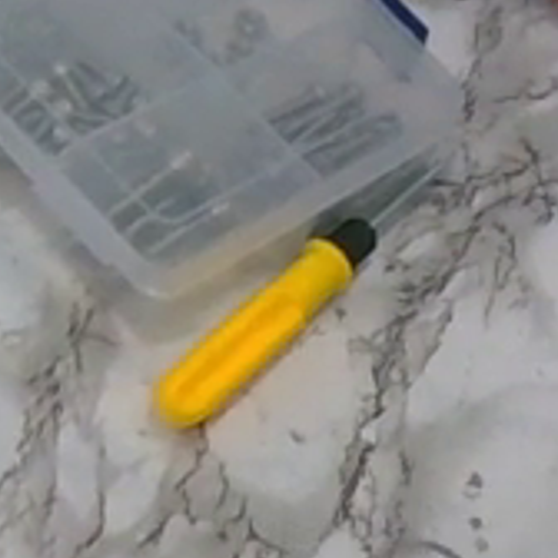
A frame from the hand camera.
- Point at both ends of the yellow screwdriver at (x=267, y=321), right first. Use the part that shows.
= (x=369, y=222) and (x=165, y=421)
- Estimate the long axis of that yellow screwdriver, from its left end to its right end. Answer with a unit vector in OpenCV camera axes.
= x=0.61, y=-0.58, z=0.54
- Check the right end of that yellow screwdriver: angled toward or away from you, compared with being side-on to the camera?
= away
